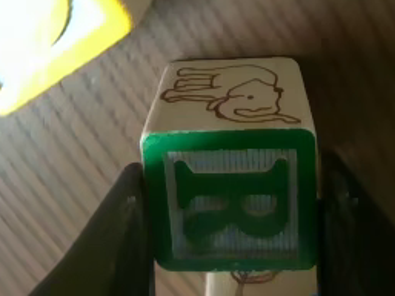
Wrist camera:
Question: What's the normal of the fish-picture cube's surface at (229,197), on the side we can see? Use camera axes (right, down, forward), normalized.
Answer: (-0.06, 0.46, -0.88)

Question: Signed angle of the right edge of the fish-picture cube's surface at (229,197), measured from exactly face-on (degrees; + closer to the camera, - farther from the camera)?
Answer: 0

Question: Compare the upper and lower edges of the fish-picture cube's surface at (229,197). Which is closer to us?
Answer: Upper

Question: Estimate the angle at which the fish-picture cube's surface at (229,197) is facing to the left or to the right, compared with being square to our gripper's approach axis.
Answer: Left by 1°

